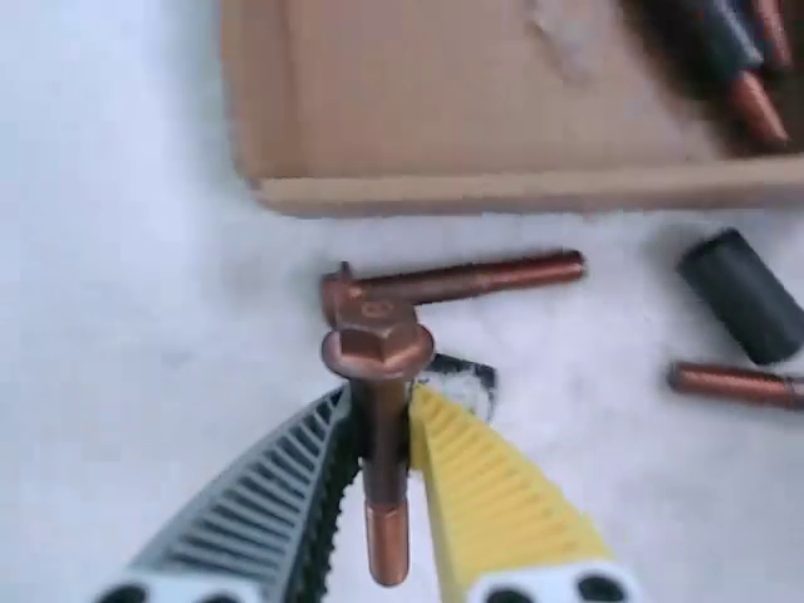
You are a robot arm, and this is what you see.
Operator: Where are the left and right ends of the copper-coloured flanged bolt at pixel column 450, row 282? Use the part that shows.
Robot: column 321, row 294 and column 586, row 269
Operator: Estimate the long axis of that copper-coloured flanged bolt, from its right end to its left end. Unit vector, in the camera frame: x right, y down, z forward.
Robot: x=-1.00, y=0.09, z=-0.01
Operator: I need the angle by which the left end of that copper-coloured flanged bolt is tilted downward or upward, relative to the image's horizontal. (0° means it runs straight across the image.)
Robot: 5 degrees downward.
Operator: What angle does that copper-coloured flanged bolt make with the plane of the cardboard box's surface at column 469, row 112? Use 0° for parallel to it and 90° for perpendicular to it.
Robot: 2 degrees.
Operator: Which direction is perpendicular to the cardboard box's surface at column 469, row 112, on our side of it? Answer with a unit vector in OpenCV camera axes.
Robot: x=-0.04, y=-0.05, z=-1.00
